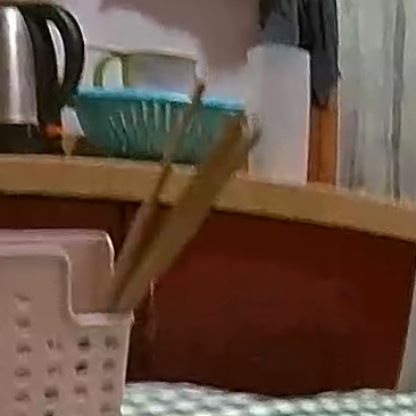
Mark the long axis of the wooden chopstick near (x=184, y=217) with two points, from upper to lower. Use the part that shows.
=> (x=250, y=123) and (x=115, y=311)
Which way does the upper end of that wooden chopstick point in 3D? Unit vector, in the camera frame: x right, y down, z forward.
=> [0.60, -0.79, -0.15]
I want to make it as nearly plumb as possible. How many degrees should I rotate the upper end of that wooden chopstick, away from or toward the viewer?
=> turn it 8° away from the viewer
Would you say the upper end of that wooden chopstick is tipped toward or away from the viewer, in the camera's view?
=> toward
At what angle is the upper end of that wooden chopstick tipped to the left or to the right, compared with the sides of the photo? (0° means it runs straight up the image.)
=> 36° right
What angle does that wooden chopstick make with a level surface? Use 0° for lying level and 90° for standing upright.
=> 58°
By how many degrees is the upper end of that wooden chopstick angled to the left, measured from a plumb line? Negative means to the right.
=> -32
